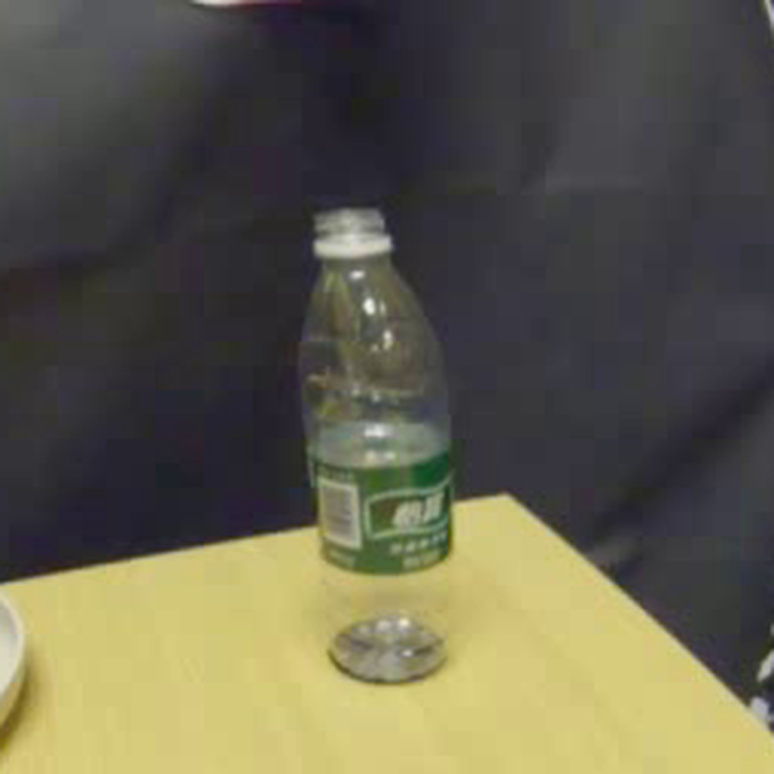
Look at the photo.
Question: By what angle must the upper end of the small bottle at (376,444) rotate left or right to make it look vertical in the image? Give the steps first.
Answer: Ends: upper (351,209); lower (379,681)
Result: Turn it right by 3°

